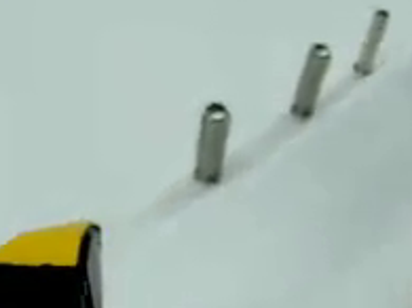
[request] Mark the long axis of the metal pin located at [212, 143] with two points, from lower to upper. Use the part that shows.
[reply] [206, 182] and [218, 104]
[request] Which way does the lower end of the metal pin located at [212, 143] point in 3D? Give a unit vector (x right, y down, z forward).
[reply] [-0.09, 0.63, 0.77]
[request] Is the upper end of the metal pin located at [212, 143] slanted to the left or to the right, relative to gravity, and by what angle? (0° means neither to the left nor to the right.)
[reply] 0 deg
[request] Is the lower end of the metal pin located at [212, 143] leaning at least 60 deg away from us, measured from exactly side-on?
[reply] nope
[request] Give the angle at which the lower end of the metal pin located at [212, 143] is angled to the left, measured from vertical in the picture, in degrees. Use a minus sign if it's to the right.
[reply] 8
